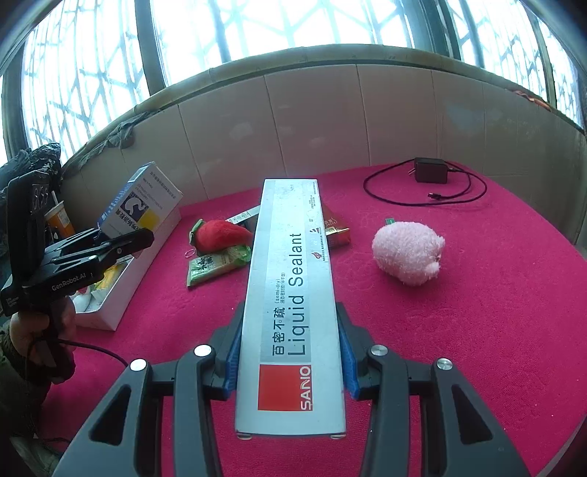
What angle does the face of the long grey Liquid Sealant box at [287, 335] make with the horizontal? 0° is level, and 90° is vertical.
15 degrees.
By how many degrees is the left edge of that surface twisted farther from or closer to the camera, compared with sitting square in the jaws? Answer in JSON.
{"direction": "farther", "degrees": 1}
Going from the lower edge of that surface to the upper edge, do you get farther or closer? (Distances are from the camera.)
Farther.
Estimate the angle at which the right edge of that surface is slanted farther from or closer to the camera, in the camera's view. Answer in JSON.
{"direction": "closer", "degrees": 2}
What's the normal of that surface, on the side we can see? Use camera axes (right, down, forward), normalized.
[-0.01, -0.72, -0.69]
